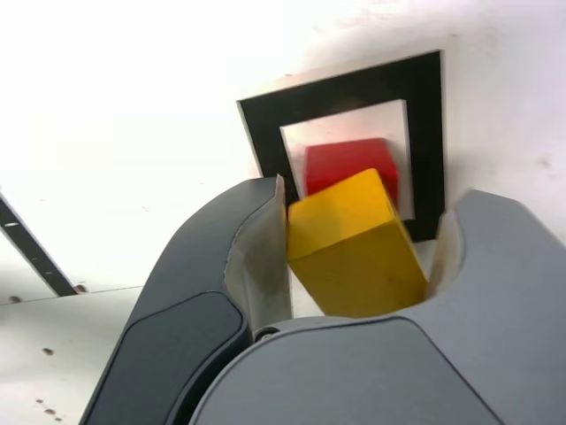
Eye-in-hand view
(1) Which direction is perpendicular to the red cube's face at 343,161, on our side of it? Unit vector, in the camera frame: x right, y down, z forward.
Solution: (-0.16, -0.86, -0.49)
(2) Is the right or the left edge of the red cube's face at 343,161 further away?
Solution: The left edge
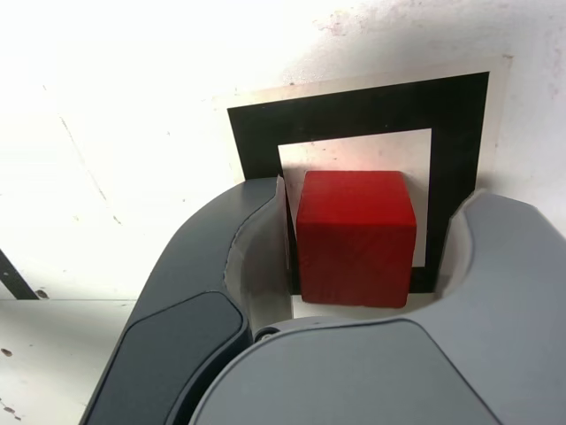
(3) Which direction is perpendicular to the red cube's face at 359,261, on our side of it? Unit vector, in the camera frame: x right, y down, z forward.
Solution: (-0.17, 0.46, -0.87)
